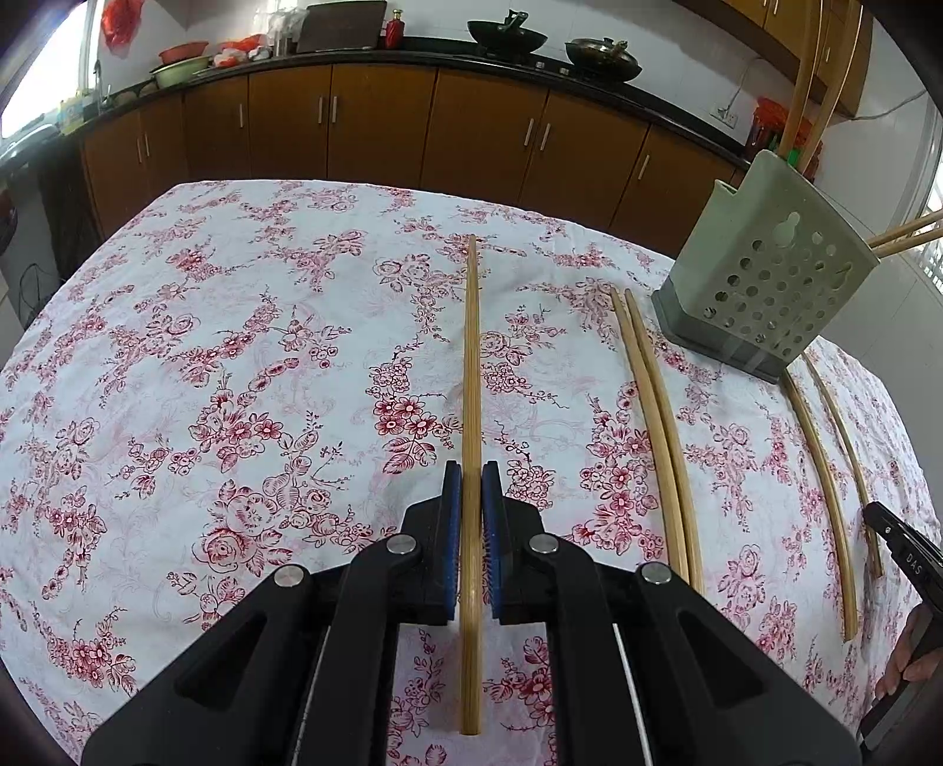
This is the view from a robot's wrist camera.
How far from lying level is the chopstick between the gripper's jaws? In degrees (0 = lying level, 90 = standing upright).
0 degrees.

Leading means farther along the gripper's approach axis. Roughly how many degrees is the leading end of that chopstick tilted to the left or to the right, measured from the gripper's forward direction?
To the right by 1 degree.

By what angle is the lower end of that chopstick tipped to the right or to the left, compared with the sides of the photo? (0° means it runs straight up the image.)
0 degrees.

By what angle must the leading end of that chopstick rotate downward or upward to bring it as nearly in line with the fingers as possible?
Turn it downward by 36 degrees.

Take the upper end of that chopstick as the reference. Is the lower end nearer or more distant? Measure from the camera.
Nearer.

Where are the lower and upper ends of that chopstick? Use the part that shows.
(470,735) and (472,235)

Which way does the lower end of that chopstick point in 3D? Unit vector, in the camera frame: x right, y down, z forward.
[0.00, 0.78, -0.63]

